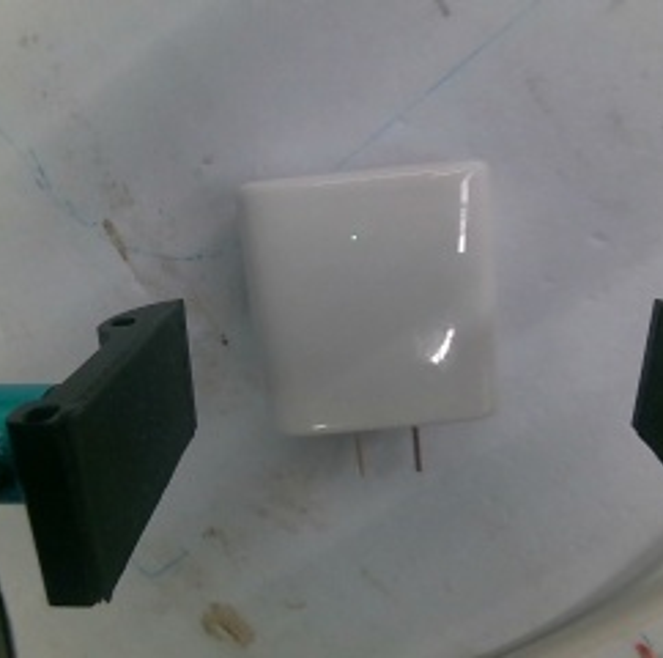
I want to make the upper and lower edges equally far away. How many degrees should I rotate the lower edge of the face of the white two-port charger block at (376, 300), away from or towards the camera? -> turn it towards the camera by 9°
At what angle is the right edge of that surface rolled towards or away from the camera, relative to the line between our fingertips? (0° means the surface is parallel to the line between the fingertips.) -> towards by 1°
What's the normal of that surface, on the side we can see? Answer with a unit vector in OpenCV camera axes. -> [-0.07, 0.20, -0.98]
